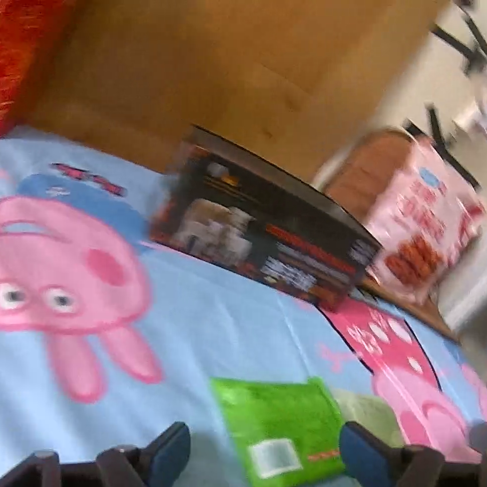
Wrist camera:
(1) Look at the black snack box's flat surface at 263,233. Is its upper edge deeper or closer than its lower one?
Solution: closer
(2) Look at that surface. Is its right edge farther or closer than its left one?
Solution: farther
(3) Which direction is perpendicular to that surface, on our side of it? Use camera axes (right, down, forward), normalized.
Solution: x=0.19, y=0.43, z=-0.88
